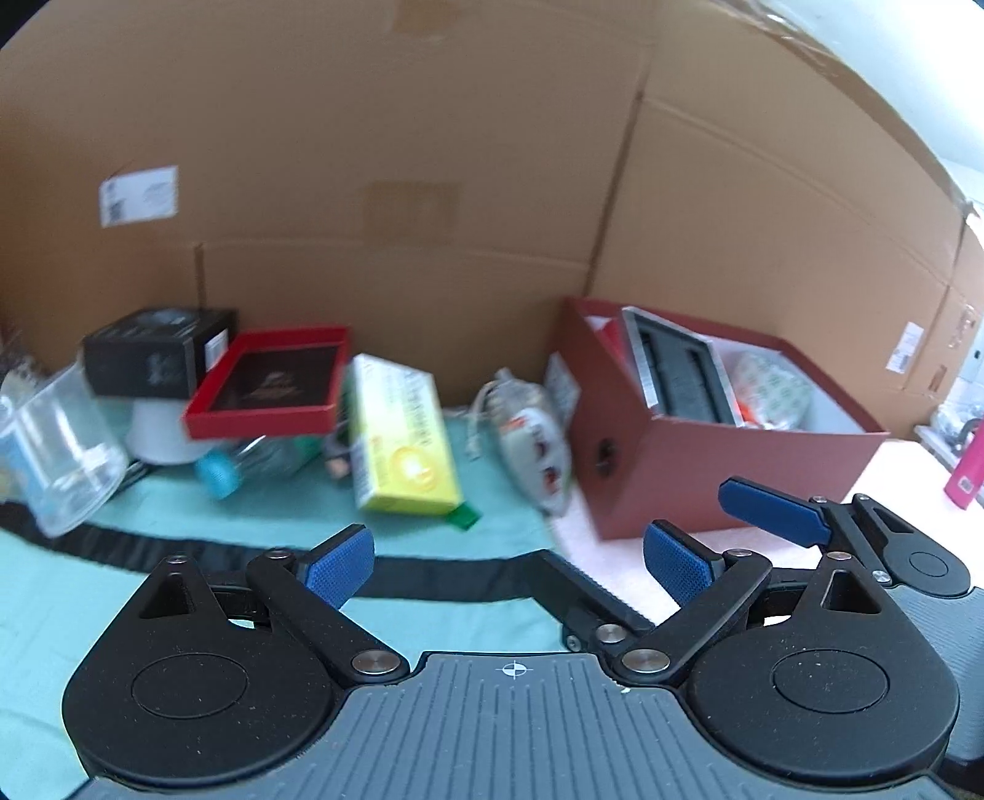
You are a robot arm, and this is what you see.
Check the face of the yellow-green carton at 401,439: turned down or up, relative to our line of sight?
Up.
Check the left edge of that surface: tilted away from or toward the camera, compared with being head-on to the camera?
Toward.
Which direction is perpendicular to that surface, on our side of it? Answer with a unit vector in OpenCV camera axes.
x=0.56, y=-0.62, z=-0.54
